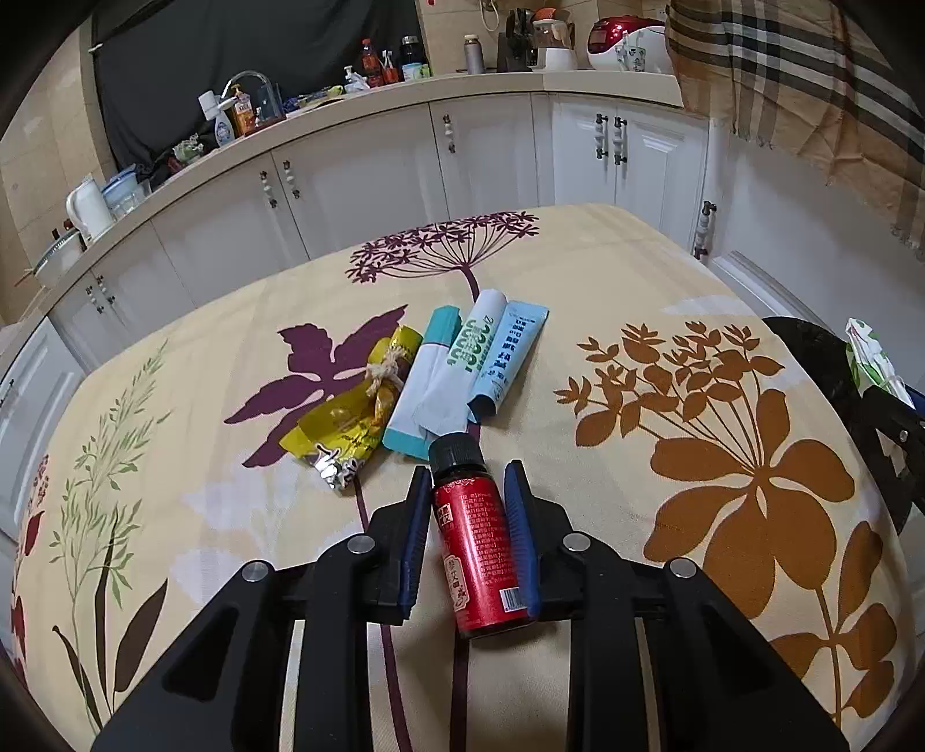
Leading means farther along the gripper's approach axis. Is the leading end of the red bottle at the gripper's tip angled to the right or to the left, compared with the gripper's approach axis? Left.
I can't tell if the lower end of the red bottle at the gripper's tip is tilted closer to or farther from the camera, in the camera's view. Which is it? Closer.
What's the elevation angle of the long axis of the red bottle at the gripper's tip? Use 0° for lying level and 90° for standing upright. 0 degrees.
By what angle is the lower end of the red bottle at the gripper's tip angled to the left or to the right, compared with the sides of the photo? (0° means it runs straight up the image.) Right by 11 degrees.
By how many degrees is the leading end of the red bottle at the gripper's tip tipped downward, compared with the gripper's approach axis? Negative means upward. -32
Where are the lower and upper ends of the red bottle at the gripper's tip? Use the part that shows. 492,634 and 454,433
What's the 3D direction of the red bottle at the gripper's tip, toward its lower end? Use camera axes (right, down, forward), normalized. (0.15, 0.70, -0.69)
